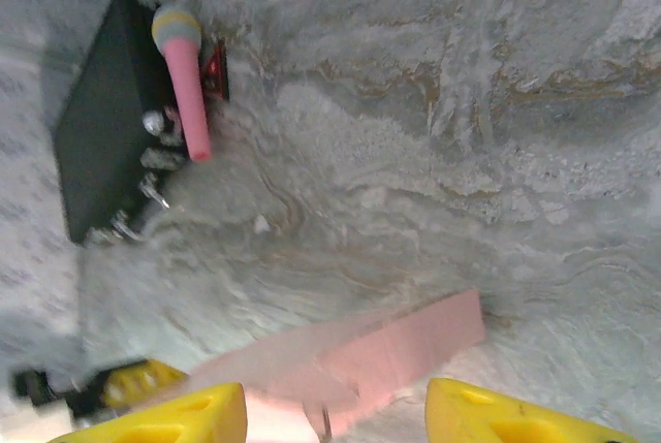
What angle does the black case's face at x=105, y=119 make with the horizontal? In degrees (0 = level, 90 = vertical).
1°
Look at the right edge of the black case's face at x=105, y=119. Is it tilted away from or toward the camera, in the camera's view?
toward the camera
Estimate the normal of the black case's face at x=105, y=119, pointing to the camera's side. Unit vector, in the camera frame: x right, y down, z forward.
(-0.66, -0.04, -0.75)
